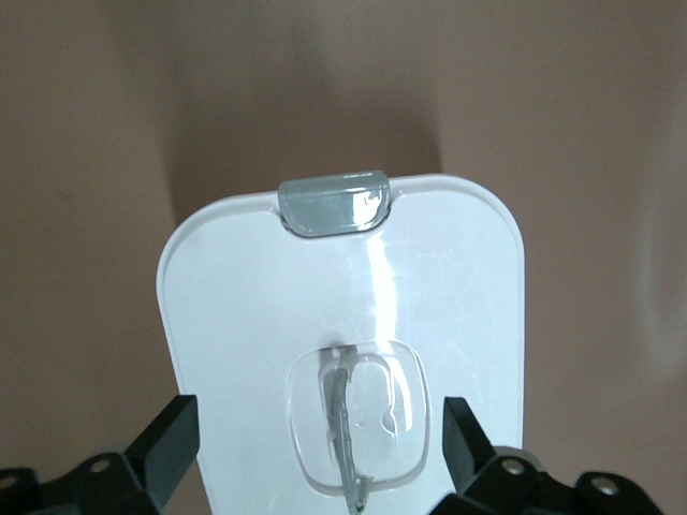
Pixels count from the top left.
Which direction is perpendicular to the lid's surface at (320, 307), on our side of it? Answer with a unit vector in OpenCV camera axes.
[0.07, 0.29, -0.95]
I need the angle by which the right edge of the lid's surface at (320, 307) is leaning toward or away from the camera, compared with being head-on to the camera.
1° away.
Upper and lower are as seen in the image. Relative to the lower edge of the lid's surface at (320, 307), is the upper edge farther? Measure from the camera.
Nope.
